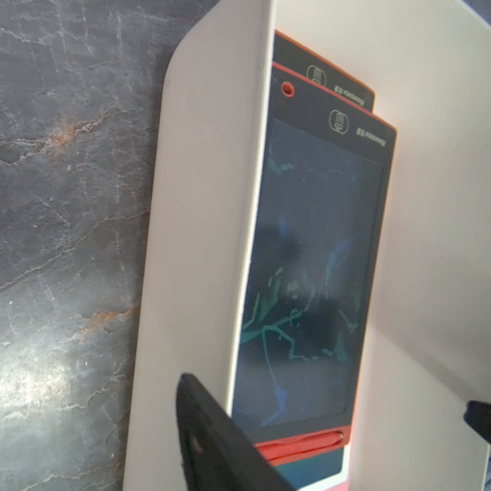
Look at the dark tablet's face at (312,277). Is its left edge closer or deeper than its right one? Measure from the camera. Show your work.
Normal (right, down, forward): [0.78, 0.10, -0.62]
Result: closer
